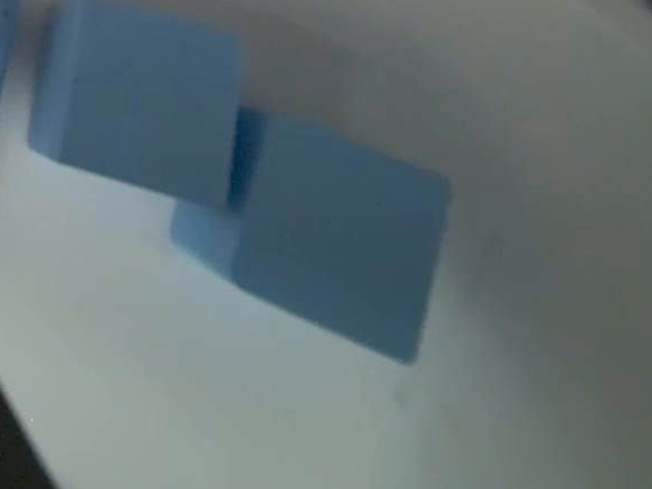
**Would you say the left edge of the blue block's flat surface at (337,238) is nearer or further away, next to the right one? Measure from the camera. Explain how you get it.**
Normal (right, down, forward): x=0.43, y=0.14, z=-0.89
Result: Nearer

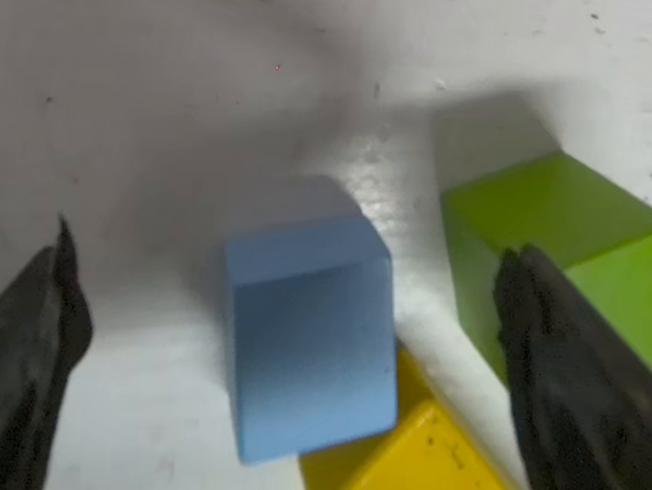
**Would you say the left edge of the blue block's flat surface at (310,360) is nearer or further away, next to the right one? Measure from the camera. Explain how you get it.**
Normal (right, down, forward): x=0.28, y=0.47, z=-0.84
Result: Nearer

